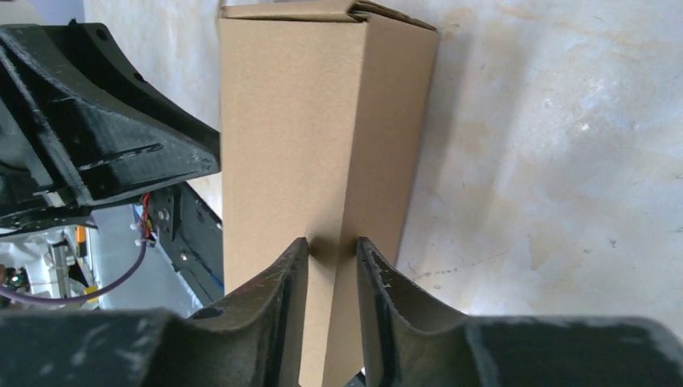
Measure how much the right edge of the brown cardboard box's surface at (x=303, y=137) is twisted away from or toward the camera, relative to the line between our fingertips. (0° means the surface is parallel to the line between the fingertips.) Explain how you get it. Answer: Normal (right, down, forward): x=-0.65, y=0.22, z=-0.73
Line between the fingertips: x=1.00, y=0.01, z=0.01
Result: 41° toward the camera
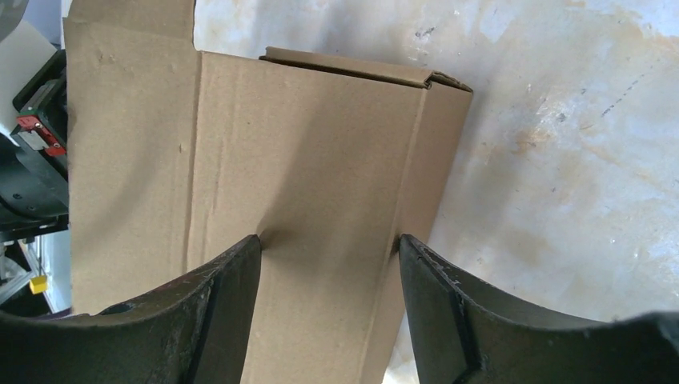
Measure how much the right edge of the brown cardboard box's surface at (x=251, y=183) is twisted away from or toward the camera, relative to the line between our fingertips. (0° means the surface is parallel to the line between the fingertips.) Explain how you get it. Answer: Normal (right, down, forward): x=-0.29, y=0.23, z=-0.93
Line between the fingertips: x=1.00, y=0.01, z=0.01
Result: 17° toward the camera
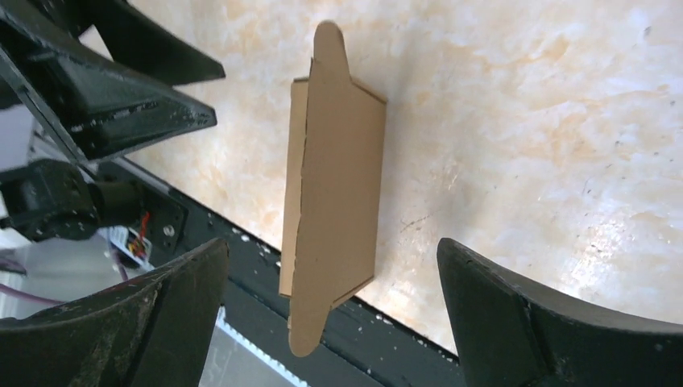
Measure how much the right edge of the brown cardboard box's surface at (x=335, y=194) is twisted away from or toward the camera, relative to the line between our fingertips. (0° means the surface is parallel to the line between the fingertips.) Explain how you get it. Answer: Normal (right, down, forward): x=0.89, y=0.11, z=-0.45
Line between the fingertips: x=1.00, y=0.01, z=0.01
Result: 62° away from the camera
